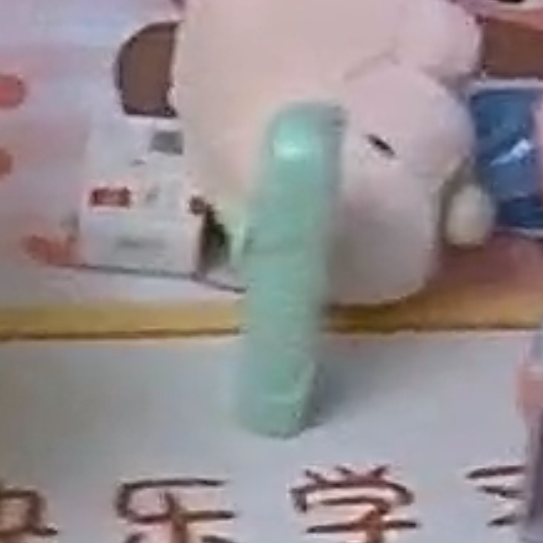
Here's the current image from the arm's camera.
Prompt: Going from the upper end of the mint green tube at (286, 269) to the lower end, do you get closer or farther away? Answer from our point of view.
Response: Farther away

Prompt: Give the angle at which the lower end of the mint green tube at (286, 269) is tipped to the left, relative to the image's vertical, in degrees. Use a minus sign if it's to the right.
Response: 6

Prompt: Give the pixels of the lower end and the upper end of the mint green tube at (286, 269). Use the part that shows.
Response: (269, 437) and (301, 100)

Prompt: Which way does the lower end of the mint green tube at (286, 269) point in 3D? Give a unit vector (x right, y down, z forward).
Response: [-0.09, 0.90, 0.44]

